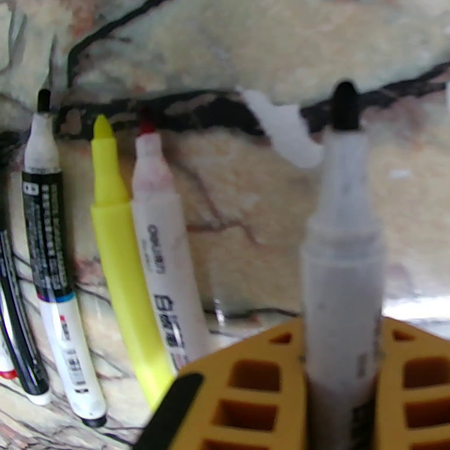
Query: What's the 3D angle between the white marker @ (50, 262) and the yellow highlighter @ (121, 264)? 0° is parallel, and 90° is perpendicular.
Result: 7 degrees.
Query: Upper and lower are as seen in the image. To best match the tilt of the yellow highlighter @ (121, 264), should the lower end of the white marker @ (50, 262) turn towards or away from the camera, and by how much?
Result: Turn it towards the camera by 5 degrees.
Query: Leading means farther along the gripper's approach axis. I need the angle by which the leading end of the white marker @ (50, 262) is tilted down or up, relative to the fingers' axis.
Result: Up by 64 degrees.
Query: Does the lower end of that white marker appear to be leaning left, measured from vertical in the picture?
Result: No.
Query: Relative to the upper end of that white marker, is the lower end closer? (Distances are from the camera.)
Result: No.
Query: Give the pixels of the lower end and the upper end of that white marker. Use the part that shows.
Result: (97, 427) and (44, 89)
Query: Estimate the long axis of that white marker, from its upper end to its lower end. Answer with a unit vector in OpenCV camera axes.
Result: [0.00, 0.97, 0.24]
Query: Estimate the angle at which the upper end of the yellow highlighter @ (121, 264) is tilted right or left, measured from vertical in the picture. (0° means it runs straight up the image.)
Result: Left by 12 degrees.
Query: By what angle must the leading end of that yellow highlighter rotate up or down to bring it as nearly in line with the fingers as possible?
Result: Turn it down by 63 degrees.
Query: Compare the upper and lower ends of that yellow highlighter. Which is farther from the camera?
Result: Lower.
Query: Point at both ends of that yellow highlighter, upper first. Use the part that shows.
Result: (103, 115) and (164, 406)
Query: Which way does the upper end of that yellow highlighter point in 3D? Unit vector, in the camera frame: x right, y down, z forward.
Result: [-0.11, -0.97, -0.20]
